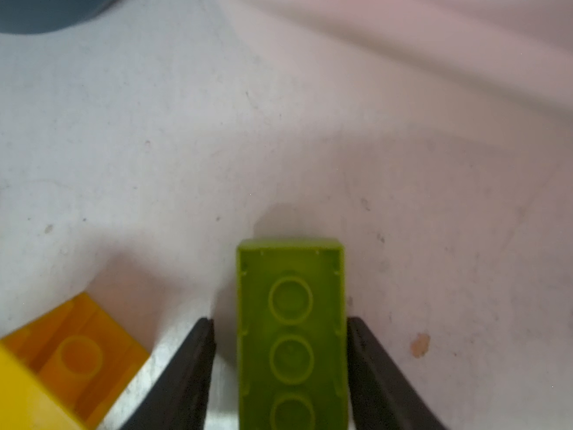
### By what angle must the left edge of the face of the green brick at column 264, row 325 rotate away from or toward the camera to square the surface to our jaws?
turn it 2° toward the camera

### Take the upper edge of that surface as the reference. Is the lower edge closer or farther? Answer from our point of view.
farther

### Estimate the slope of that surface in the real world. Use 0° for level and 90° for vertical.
4°

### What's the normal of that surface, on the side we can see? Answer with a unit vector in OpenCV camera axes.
x=0.02, y=0.08, z=-1.00

